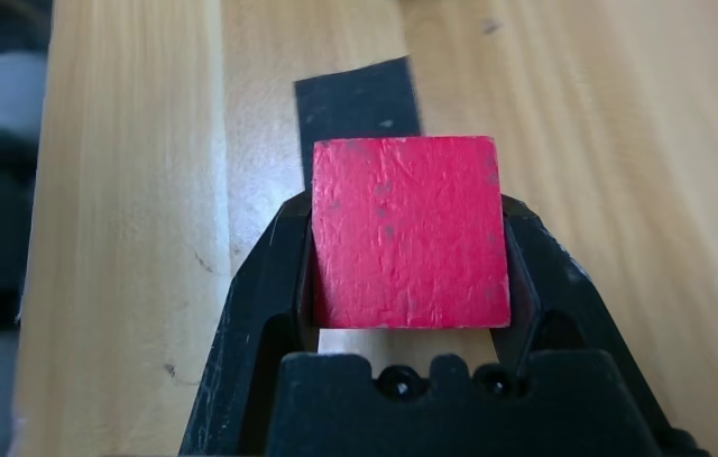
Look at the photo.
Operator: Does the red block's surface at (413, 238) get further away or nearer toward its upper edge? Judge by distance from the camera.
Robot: further away
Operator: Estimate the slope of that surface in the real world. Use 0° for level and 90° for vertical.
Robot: 8°
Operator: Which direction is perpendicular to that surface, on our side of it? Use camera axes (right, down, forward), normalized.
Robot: [-0.04, -0.16, -0.99]
